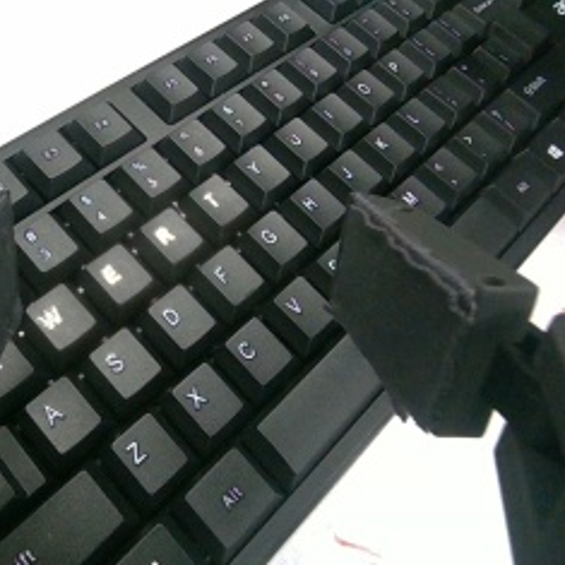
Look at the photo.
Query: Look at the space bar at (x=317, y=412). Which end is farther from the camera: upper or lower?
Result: upper
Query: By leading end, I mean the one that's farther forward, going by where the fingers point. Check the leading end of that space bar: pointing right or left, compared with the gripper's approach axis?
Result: right
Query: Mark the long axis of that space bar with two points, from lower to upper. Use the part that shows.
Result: (x=265, y=468) and (x=370, y=355)
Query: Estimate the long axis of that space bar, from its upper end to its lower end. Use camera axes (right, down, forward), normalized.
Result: x=-0.61, y=0.55, z=-0.57
